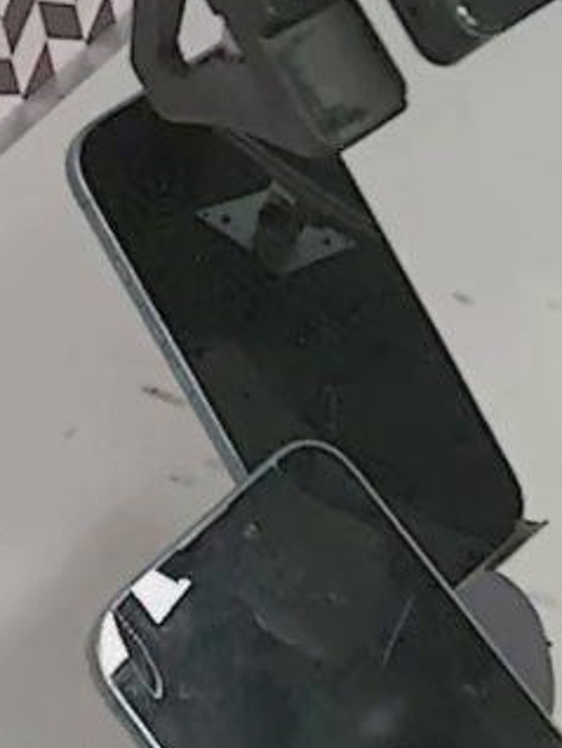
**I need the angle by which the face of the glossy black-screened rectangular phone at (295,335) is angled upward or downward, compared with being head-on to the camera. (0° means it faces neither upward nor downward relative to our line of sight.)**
8 degrees upward

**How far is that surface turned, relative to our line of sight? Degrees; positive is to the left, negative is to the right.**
-31

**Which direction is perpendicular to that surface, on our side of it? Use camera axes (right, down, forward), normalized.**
x=0.51, y=-0.10, z=-0.86

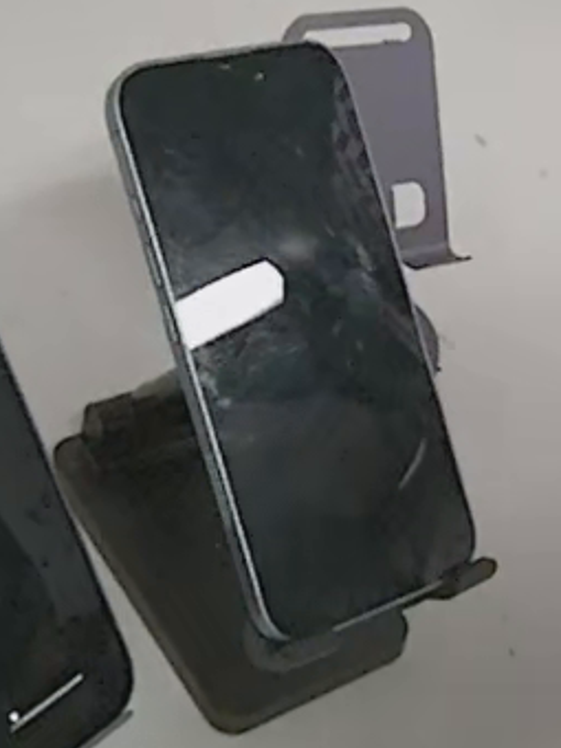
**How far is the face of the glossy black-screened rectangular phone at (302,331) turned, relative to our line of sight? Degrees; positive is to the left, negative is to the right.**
-28

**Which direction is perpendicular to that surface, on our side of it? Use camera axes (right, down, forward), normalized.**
x=0.46, y=-0.09, z=-0.88

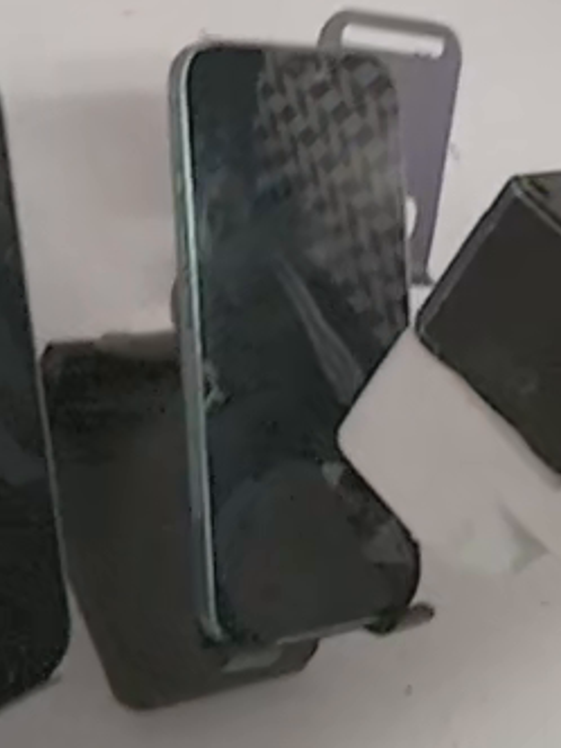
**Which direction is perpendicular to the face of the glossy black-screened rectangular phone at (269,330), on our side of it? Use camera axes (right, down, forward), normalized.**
x=0.56, y=0.09, z=-0.82

